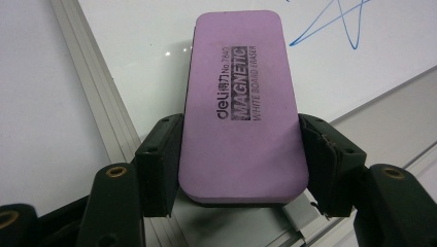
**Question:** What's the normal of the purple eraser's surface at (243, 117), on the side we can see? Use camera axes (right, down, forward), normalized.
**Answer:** x=0.01, y=-0.46, z=-0.89

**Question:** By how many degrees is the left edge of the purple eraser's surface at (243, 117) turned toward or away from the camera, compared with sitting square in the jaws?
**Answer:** 0 deg

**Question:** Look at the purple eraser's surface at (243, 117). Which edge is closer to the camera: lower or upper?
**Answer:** lower

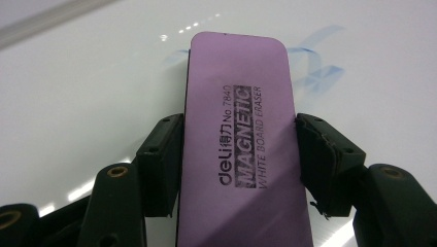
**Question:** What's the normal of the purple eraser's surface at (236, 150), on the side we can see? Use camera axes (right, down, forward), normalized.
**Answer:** x=0.11, y=-0.37, z=-0.92

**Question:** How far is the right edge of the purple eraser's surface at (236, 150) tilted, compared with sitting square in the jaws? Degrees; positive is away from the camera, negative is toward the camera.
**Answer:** 6

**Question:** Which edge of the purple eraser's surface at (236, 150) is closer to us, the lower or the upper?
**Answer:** lower

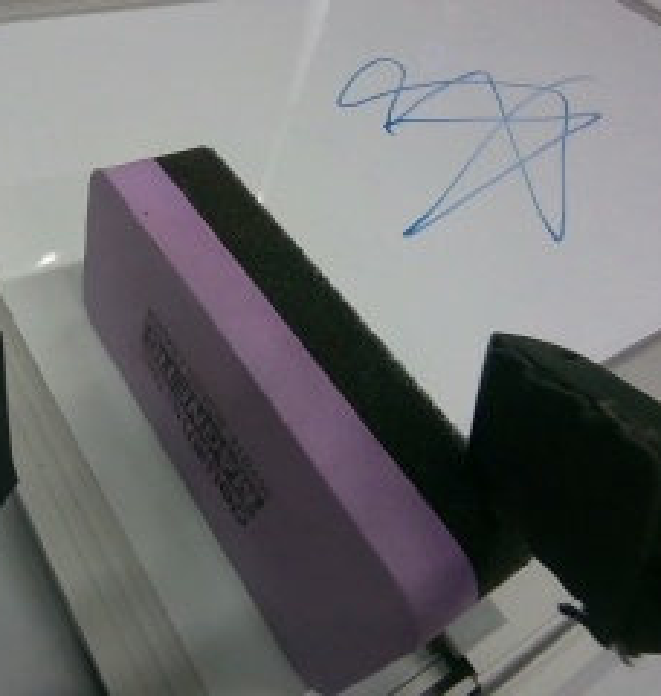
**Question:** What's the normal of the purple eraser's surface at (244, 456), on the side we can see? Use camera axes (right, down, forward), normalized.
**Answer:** x=-0.72, y=0.30, z=-0.63

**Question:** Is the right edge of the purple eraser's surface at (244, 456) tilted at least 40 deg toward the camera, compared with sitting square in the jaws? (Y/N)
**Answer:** Y

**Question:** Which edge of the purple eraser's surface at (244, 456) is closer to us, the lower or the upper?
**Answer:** upper

